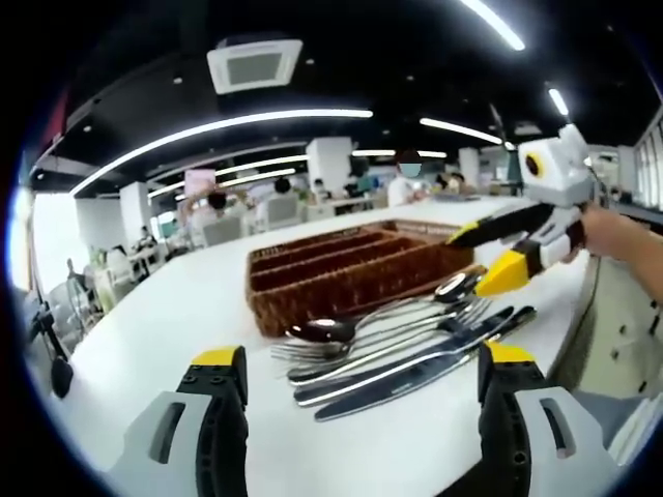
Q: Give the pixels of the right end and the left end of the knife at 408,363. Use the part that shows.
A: 514,310 and 294,395
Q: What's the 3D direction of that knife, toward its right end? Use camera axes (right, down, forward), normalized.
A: (0.97, -0.20, 0.12)
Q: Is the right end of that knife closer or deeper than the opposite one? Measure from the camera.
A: Deeper
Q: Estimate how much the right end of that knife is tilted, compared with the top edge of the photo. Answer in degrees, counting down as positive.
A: -21
